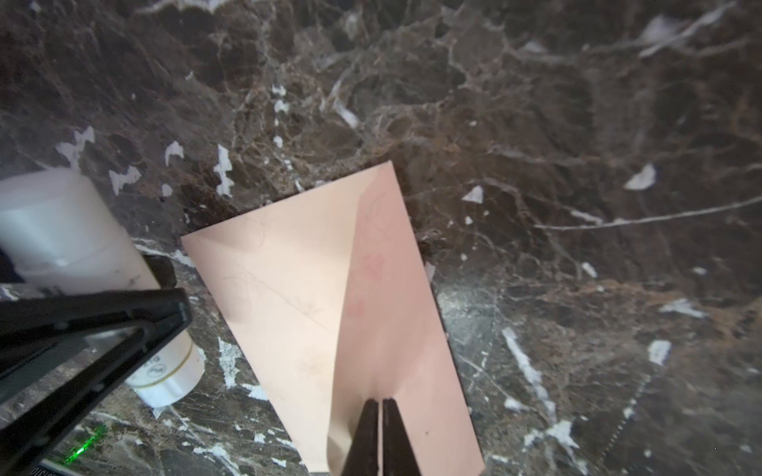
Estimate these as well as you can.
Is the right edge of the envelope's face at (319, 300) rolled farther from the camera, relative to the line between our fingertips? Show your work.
Normal (right, down, forward): (-0.21, 0.36, -0.91)
Line between the fingertips: (1.00, 0.00, 0.02)
Result: no
